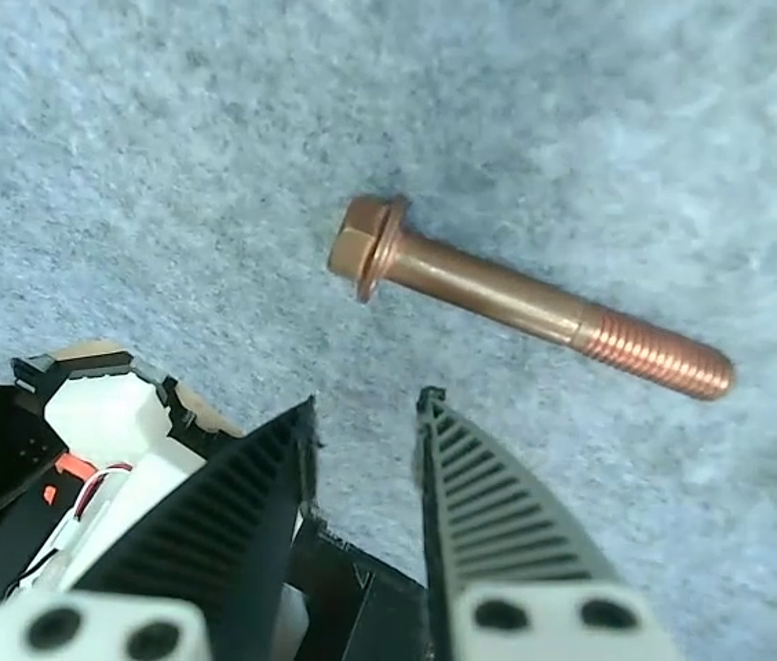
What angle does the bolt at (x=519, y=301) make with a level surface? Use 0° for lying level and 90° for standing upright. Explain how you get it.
Ends: right (x=733, y=384); left (x=338, y=230)
Axis, left to right (right, down, forward): x=0.93, y=0.37, z=0.00
Up: x=-0.32, y=0.70, z=-0.64
Result: 2 deg
